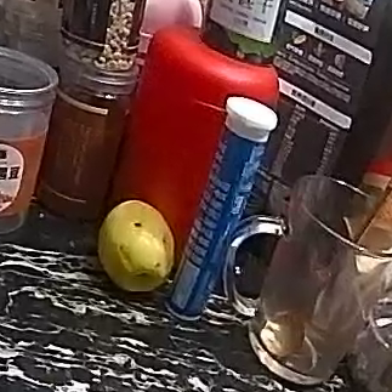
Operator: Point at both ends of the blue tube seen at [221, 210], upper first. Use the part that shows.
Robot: [254, 100] and [181, 318]
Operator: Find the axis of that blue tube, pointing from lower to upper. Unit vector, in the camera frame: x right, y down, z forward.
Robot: (0.30, -0.86, -0.40)
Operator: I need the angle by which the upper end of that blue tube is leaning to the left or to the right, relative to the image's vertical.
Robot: 18 degrees right
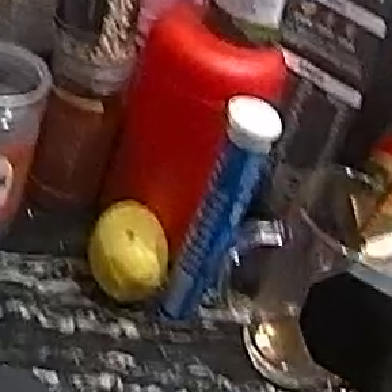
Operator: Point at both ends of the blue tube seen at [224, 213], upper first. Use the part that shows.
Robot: [263, 100] and [177, 324]
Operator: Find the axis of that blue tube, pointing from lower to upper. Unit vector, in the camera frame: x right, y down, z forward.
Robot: (0.30, -0.80, -0.53)
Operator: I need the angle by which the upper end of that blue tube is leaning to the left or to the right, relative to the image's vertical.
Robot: 21 degrees right
